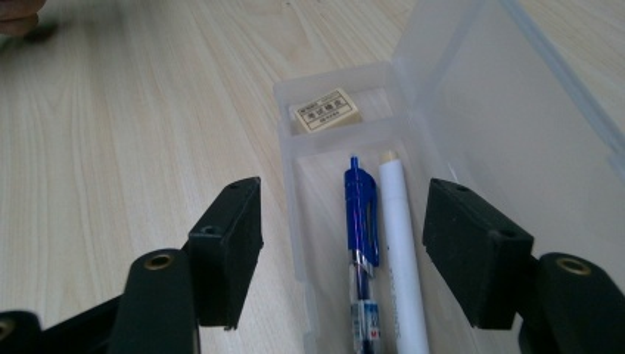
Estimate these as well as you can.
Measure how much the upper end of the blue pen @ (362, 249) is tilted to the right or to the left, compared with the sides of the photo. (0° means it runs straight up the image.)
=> to the left by 1 deg
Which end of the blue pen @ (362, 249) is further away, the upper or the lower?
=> the upper end
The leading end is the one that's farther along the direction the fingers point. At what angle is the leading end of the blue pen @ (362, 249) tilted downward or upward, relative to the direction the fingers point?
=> upward by 43 deg
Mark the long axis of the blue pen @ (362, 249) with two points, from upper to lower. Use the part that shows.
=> (360, 156) and (365, 353)
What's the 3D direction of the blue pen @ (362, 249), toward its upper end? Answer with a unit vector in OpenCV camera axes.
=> [0.05, -0.87, 0.49]
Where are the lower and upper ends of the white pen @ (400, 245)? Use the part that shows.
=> (414, 353) and (387, 151)
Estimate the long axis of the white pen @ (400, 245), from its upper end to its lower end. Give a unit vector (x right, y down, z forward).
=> [0.00, 0.88, -0.48]
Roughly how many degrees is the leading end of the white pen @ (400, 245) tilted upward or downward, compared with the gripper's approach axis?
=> upward by 43 deg
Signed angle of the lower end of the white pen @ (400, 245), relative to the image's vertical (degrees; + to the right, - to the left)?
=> 8
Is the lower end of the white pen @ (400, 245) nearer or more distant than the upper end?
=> nearer
